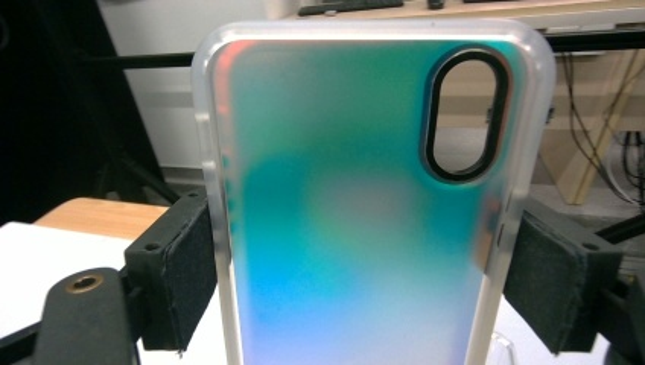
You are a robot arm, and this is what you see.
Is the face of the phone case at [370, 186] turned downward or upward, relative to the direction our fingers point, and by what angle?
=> 4° down
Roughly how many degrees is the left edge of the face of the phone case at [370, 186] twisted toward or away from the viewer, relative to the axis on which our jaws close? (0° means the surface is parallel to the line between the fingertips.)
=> 3° away
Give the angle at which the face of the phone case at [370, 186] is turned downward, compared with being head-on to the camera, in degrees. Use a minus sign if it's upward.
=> 22
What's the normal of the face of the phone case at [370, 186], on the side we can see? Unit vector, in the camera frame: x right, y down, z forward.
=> x=-0.05, y=0.36, z=-0.93
